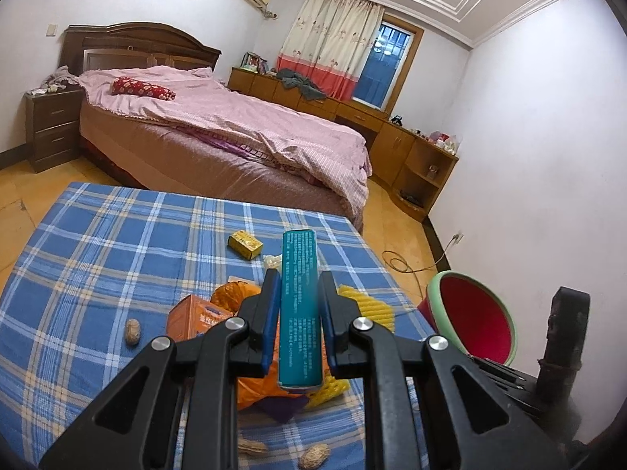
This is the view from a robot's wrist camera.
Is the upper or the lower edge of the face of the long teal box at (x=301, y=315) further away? Upper
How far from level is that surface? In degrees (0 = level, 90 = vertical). 27 degrees
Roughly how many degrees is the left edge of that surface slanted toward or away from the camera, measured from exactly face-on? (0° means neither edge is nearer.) 5 degrees away
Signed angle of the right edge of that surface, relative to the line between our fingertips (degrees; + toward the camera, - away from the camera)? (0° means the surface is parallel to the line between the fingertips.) 5
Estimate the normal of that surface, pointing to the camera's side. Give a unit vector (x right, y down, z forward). x=-0.04, y=-0.69, z=-0.73
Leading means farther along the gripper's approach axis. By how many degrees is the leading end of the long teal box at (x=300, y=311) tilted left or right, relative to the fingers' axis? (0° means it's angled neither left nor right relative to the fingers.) 1 degree left
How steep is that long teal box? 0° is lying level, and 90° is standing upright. 13 degrees
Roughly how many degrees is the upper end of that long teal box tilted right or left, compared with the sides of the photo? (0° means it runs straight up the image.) 1 degree left
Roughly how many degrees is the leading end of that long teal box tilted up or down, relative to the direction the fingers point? 26 degrees up
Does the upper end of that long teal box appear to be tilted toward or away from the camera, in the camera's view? Away
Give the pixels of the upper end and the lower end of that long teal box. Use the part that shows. (x=299, y=229) and (x=301, y=391)
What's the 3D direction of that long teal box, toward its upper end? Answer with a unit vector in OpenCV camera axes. x=-0.05, y=-0.73, z=0.69
